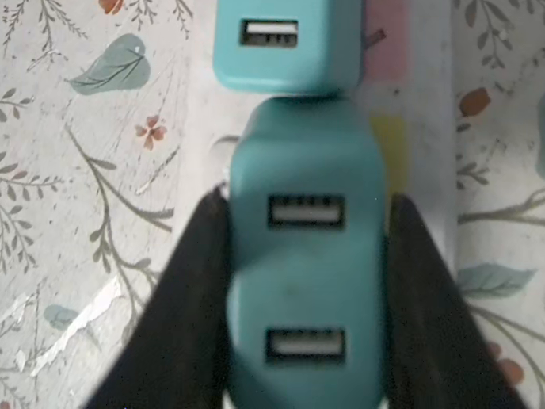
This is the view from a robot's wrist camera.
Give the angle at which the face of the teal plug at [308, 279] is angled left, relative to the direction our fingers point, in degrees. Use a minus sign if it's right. 2
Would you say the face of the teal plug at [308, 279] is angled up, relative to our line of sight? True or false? False.
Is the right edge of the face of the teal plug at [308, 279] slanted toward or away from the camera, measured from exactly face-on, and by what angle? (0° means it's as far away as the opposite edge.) Toward by 2 deg.
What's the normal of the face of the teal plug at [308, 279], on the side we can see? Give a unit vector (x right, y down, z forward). x=-0.09, y=0.26, z=-0.96
